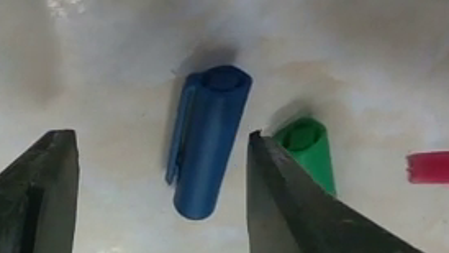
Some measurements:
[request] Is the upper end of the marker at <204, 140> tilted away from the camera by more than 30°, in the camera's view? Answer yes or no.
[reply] No
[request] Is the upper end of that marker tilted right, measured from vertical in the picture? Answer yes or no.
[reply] Yes
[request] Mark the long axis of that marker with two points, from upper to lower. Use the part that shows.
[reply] <221, 63> and <186, 218>
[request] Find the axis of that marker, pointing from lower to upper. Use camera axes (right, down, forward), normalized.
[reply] (0.19, -0.77, -0.61)
